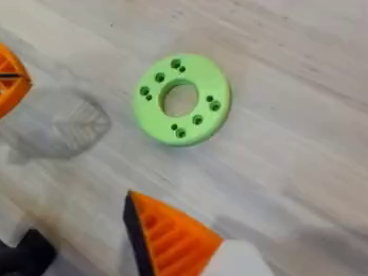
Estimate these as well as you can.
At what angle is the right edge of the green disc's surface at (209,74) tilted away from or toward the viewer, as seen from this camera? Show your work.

Normal (right, down, forward): [-0.13, -0.14, -0.98]
Result: 5 degrees toward the viewer

